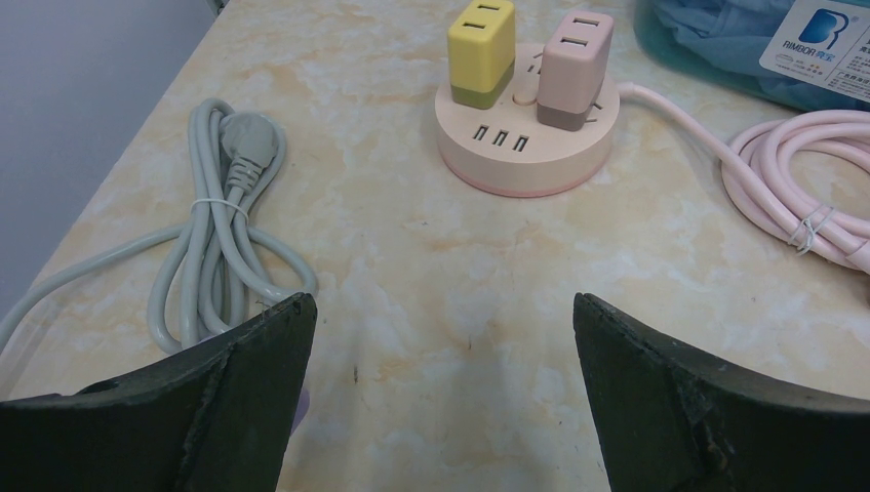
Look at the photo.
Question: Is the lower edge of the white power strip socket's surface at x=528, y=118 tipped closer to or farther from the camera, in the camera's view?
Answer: closer to the camera

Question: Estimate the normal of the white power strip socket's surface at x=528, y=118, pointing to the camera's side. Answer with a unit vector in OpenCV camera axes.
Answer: x=-0.12, y=-0.53, z=-0.84

